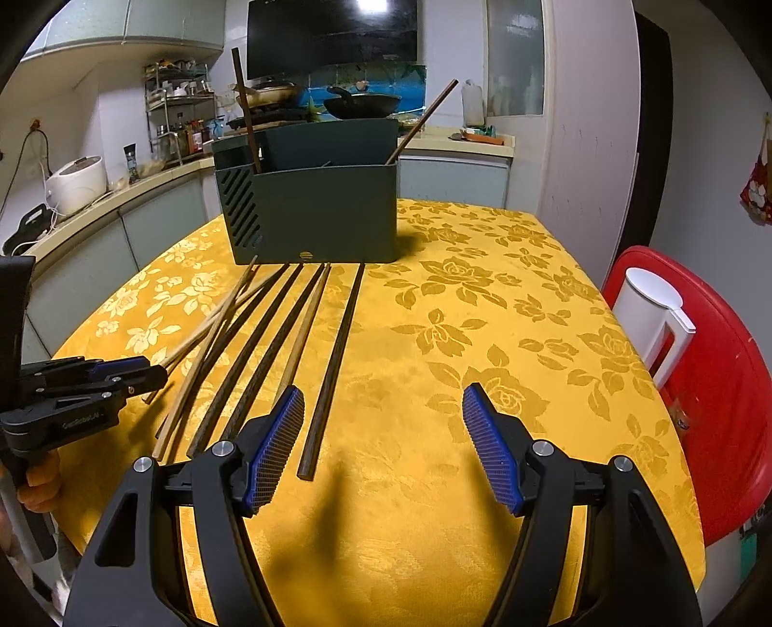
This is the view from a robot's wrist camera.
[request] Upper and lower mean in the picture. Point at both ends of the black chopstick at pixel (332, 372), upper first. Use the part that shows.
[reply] (363, 263) and (304, 480)
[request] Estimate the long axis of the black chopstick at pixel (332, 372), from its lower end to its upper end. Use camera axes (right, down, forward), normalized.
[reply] x=0.07, y=-0.58, z=0.81
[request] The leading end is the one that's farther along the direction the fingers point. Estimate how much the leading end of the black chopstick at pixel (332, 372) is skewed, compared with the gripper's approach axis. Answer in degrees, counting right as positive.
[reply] 5
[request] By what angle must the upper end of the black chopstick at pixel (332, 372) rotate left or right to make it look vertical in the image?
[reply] turn it left by 15 degrees
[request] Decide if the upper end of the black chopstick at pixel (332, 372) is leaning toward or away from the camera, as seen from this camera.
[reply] away from the camera
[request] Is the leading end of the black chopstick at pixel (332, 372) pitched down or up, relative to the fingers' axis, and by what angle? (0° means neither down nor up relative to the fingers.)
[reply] up by 21 degrees
